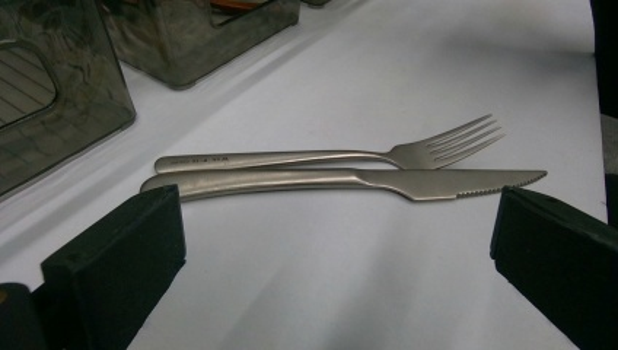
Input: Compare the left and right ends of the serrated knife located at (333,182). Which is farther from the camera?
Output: The right end.
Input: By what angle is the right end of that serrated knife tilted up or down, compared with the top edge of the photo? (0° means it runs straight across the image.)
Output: 0°.
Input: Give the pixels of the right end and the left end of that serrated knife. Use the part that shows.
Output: (546,184) and (140,180)
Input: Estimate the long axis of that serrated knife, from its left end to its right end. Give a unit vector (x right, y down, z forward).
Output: x=0.99, y=0.01, z=0.12
